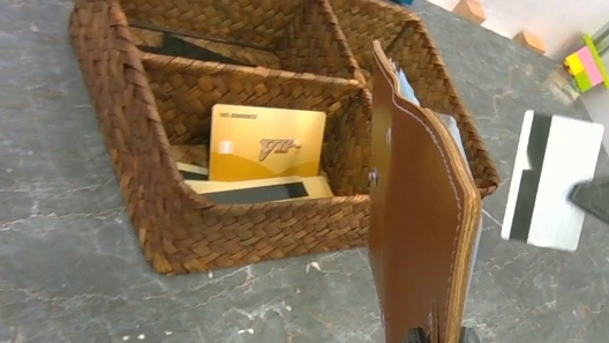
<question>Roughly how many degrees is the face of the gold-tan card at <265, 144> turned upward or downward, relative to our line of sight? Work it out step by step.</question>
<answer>Normal (right, down, forward): x=0.52, y=0.34, z=-0.79
Result: downward by 20 deg</answer>
